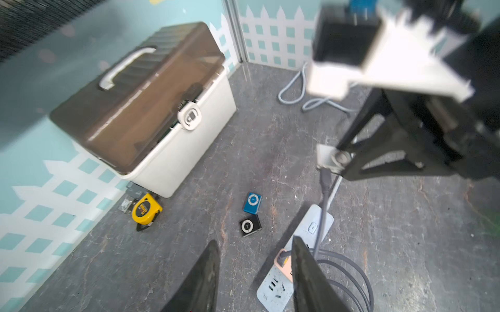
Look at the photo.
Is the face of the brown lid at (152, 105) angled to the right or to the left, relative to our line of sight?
right
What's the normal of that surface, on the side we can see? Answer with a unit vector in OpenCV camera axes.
(0.77, 0.26, -0.58)
